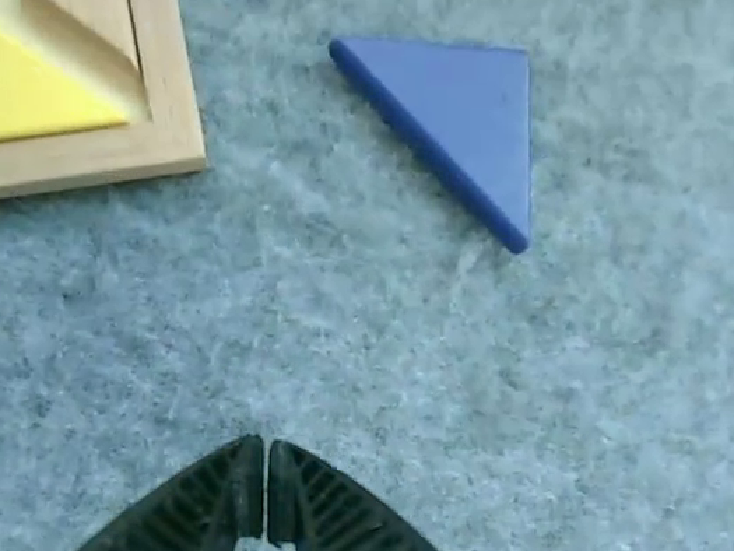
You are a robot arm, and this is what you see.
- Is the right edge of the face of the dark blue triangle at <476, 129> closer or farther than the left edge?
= farther
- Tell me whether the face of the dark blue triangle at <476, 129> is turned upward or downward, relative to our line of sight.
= up
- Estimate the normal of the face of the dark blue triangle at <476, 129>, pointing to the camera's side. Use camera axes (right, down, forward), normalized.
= (0.30, -0.24, -0.93)
